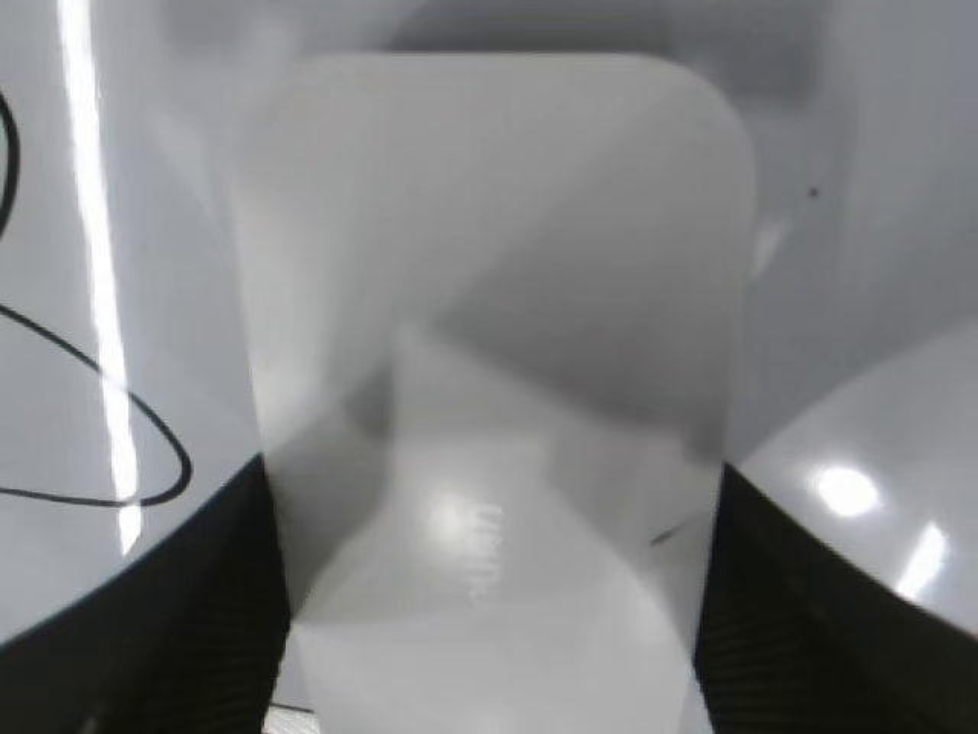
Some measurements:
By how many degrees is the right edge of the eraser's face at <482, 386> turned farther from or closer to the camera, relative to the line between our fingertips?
closer to the camera by 6°

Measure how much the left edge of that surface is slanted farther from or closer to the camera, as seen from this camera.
farther from the camera by 6°

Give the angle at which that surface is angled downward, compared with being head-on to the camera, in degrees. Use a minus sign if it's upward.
25

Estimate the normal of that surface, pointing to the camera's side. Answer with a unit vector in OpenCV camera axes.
x=-0.08, y=0.40, z=-0.91

